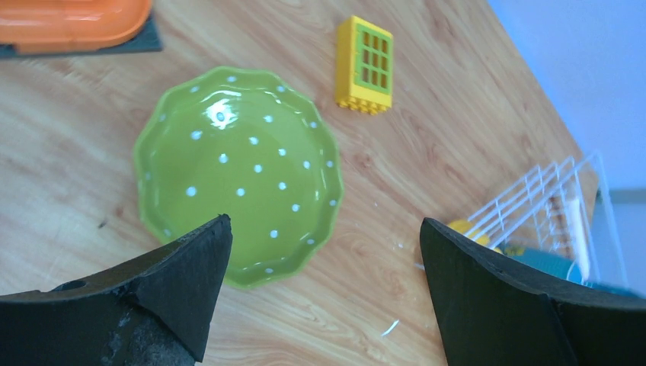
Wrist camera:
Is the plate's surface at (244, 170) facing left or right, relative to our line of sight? right
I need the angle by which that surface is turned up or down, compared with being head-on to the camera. 7 degrees up
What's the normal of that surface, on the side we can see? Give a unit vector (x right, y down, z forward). x=0.59, y=-0.08, z=-0.80
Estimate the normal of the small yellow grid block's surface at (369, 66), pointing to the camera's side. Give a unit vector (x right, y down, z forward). x=0.53, y=-0.04, z=-0.85
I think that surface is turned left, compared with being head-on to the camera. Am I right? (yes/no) no
